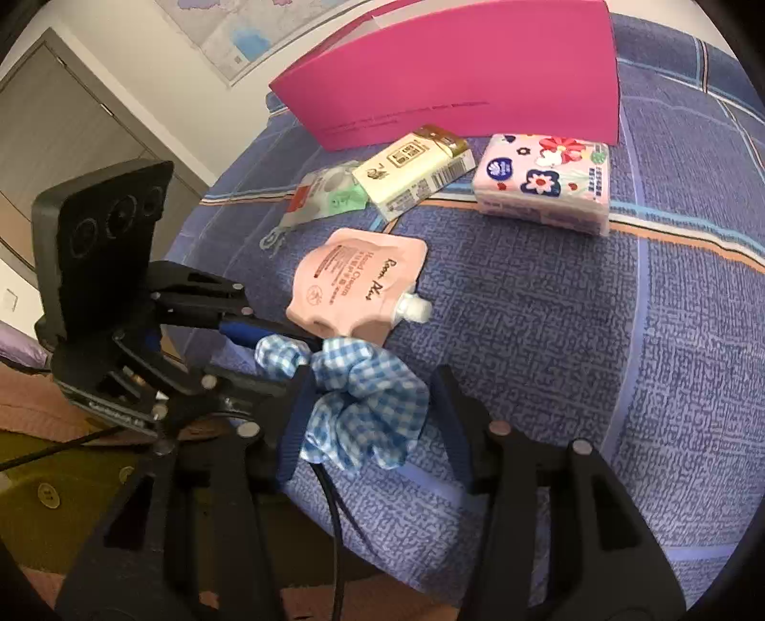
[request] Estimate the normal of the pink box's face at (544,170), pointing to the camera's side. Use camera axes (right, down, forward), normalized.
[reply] x=-0.50, y=-0.32, z=-0.80
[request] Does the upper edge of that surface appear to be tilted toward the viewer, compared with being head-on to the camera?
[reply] no
